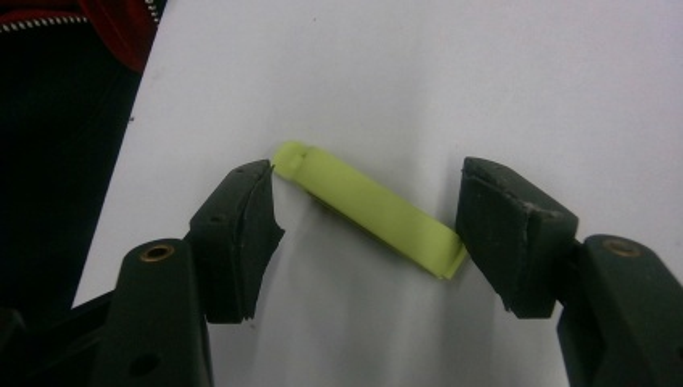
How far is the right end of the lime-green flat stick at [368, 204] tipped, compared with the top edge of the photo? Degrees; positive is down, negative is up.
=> 33
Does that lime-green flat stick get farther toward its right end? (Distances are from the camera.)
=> No.
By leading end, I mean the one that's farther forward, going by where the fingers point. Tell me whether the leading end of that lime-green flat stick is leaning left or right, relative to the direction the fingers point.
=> Left.
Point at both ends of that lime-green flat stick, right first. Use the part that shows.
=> [460, 264] and [279, 146]
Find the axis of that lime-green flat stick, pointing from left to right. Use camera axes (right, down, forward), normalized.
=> x=0.81, y=0.53, z=-0.24
